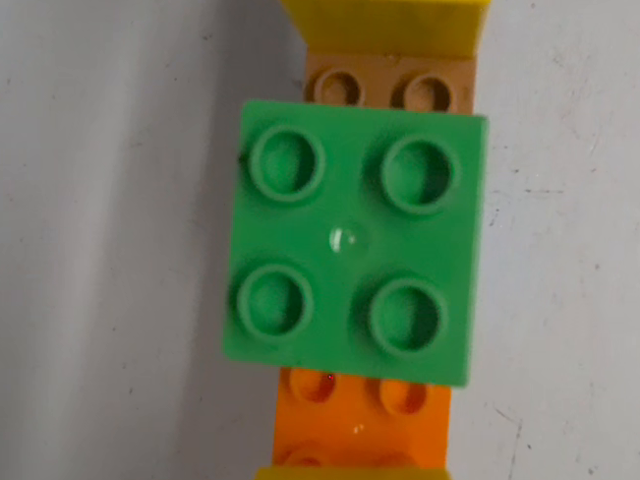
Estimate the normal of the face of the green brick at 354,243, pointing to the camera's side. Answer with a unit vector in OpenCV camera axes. (-0.15, 0.04, -0.99)
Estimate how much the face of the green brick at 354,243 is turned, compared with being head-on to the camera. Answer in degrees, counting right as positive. -6
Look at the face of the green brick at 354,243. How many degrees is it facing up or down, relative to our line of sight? 3 deg down.
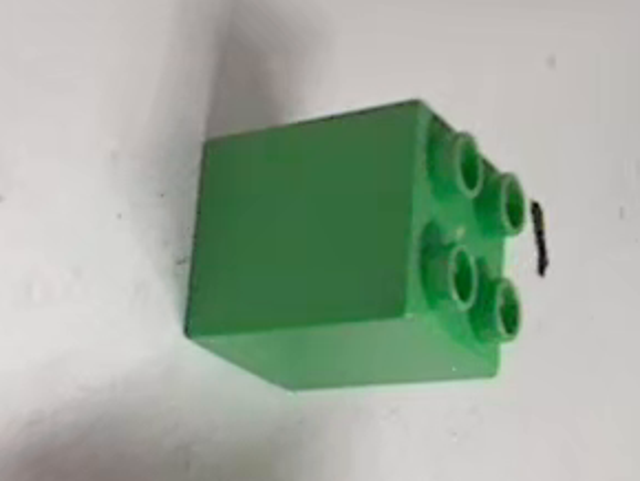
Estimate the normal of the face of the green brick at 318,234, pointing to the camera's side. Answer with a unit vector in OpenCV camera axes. (-0.49, -0.32, -0.81)
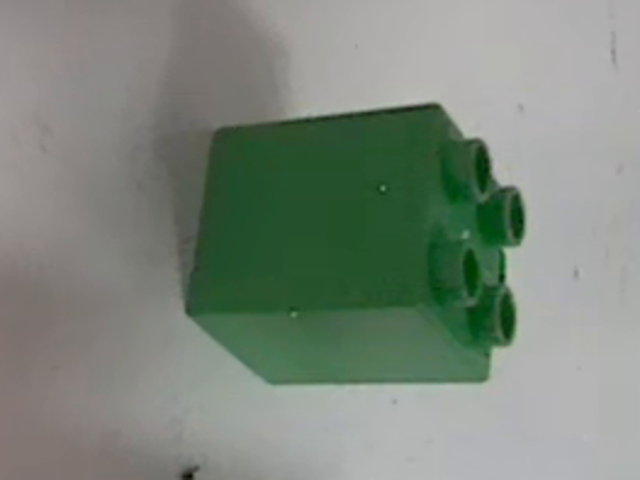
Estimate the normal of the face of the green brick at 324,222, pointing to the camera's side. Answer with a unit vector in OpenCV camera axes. (-0.39, -0.39, -0.83)
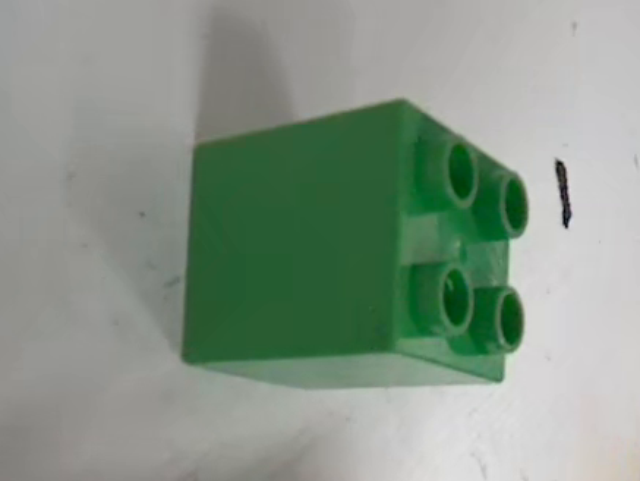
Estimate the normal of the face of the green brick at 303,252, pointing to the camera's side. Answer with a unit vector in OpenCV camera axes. (-0.59, -0.22, -0.77)
